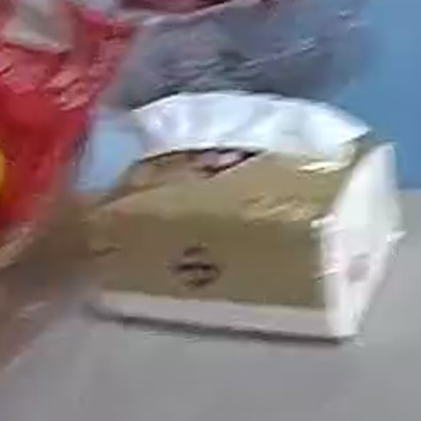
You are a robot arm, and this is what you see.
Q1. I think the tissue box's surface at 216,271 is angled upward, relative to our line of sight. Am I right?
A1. no

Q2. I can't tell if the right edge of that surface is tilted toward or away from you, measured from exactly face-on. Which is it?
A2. toward

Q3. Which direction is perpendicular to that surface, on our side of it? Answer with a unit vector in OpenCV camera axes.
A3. [-0.43, 0.33, -0.84]

